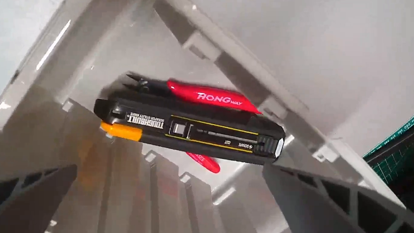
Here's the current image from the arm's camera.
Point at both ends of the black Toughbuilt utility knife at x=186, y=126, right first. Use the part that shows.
x=283, y=147 and x=94, y=105
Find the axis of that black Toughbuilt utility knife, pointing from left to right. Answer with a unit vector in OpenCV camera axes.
[0.92, 0.21, 0.33]
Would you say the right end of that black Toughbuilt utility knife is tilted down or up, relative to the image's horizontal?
Down
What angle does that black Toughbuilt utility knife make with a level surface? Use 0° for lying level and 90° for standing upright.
1 degree
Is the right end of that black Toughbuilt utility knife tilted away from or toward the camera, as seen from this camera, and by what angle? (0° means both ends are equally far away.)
Away from the camera by 18 degrees
